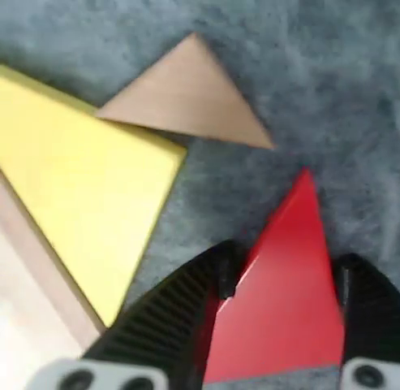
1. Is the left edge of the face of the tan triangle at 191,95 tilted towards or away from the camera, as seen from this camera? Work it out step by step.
Normal (right, down, forward): x=-0.18, y=0.44, z=-0.88
Result: Away.
